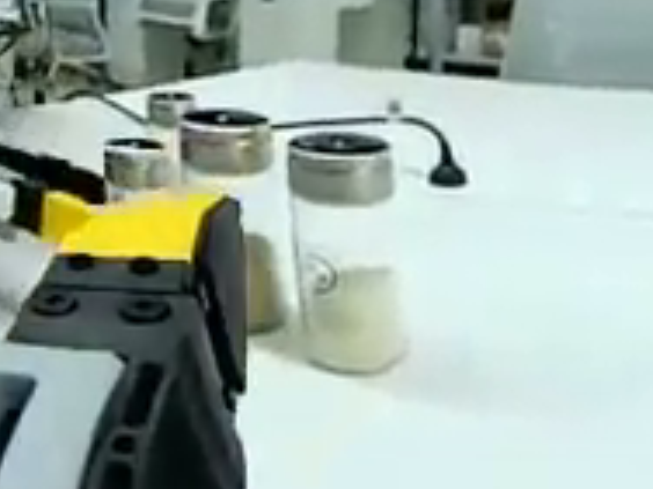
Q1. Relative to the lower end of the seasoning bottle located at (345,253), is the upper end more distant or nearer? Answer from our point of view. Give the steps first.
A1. Ends: upper (338,132); lower (358,373)
Axis, lower to upper (right, down, forward): x=-0.03, y=-0.93, z=-0.37
Result: Nearer.

